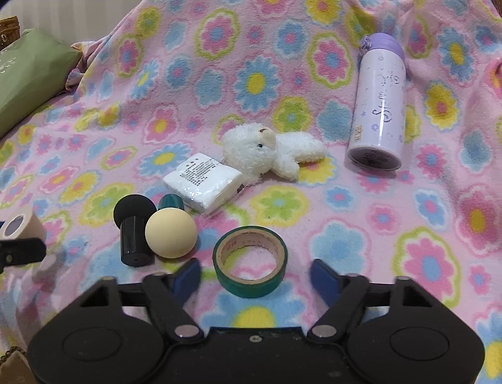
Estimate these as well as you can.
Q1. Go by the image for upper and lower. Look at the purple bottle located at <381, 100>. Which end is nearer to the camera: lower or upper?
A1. Lower

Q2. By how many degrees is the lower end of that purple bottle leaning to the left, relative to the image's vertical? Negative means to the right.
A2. 4

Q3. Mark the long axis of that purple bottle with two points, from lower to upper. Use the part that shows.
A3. <373, 167> and <383, 33>

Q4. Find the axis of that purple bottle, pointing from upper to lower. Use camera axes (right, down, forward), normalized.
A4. [-0.29, 0.95, -0.12]

